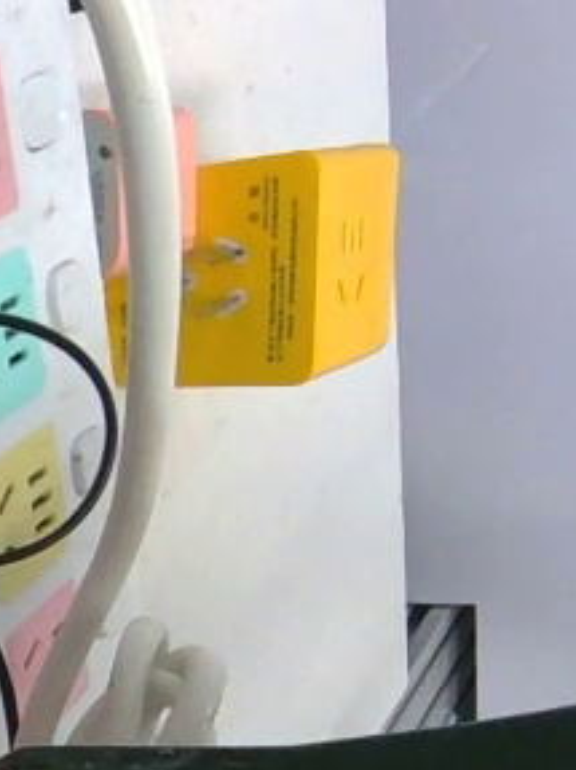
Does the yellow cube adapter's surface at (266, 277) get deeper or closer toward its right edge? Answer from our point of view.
closer
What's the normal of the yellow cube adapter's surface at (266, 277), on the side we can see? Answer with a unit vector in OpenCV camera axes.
x=-0.15, y=0.19, z=-0.97
